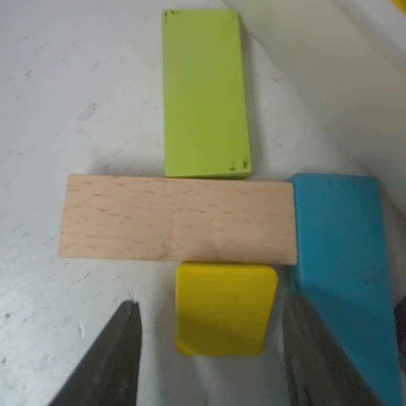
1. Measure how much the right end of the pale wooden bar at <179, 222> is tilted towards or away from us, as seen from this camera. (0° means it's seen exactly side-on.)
Away by 1°.
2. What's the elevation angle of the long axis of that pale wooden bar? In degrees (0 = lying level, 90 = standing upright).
1°.
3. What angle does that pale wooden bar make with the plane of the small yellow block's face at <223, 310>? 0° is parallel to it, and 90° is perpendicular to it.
1°.
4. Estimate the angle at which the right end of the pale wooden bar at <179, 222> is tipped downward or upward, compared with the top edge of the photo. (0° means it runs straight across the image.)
Down by 2°.
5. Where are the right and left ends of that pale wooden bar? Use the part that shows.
<296, 226> and <61, 219>
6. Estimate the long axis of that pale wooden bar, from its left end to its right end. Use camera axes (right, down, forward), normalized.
(1.00, 0.02, 0.08)
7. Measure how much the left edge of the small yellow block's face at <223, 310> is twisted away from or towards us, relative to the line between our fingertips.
0°.
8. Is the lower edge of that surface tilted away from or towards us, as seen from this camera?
Away.
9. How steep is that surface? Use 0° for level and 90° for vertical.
34°.
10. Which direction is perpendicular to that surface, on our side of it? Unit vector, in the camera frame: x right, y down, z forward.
(0.03, 0.49, -0.87)
